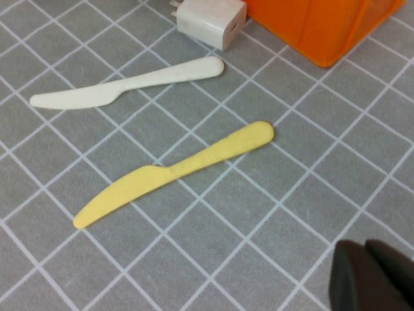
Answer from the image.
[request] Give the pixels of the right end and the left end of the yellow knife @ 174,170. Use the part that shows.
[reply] 273,128 and 69,215
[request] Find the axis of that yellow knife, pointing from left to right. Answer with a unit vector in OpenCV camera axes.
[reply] x=0.90, y=-0.39, z=0.18
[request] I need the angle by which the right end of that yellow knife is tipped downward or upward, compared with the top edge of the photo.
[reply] upward by 23 degrees
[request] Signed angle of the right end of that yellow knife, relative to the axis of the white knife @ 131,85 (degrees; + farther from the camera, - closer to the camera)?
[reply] 4
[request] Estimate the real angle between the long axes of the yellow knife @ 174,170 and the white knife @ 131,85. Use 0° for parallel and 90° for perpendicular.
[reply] 9 degrees
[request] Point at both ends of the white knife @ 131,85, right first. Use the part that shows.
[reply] 223,61 and 32,109
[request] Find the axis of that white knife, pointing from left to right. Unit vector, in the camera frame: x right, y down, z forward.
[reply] x=0.96, y=-0.27, z=0.11
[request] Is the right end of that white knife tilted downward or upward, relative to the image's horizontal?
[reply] upward
